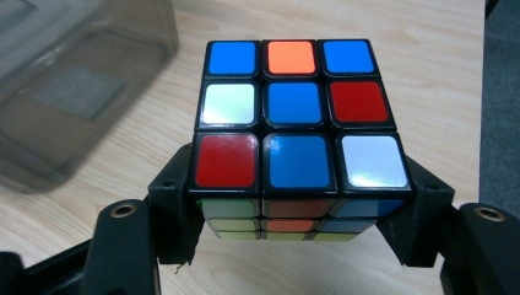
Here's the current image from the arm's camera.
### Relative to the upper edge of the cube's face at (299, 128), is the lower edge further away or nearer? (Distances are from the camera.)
nearer

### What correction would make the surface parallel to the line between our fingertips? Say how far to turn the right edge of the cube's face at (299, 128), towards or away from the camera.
turn it away from the camera by 2 degrees

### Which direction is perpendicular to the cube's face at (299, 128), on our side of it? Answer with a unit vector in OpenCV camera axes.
[-0.02, -0.47, -0.88]

